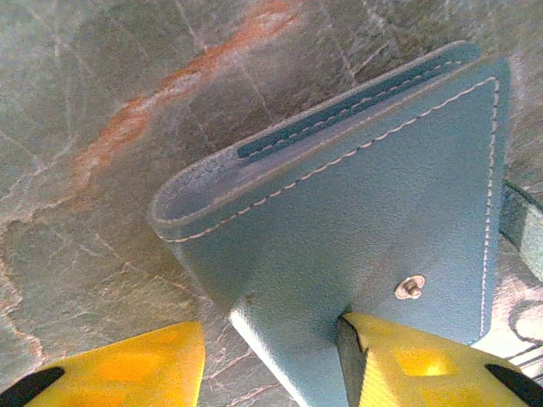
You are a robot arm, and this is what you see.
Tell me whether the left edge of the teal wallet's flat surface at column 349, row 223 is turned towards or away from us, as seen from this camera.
towards us

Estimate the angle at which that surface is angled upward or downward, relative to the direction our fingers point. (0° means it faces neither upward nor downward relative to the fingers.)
downward by 8°

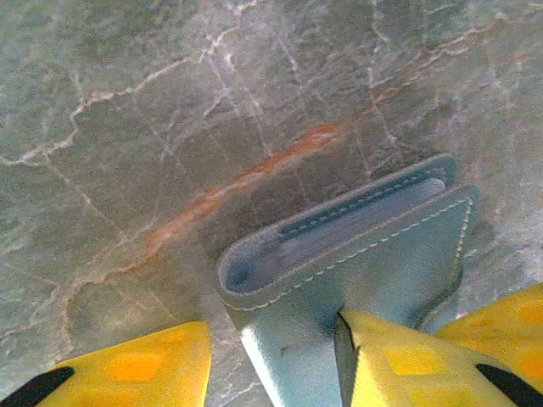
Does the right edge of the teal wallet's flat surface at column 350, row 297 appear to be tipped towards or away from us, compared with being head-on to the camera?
away from us

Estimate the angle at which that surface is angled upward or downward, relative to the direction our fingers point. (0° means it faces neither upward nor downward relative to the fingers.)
downward by 6°

